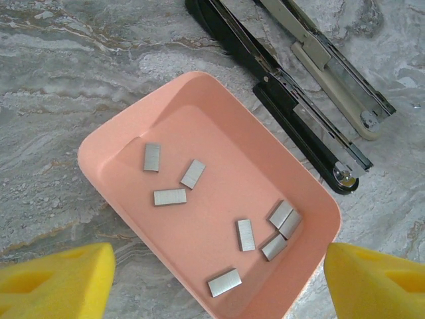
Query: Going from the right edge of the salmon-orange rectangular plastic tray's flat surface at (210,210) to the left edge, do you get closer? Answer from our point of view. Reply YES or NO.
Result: YES
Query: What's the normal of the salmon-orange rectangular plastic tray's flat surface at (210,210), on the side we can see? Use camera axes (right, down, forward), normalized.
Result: (0.24, -0.34, -0.91)
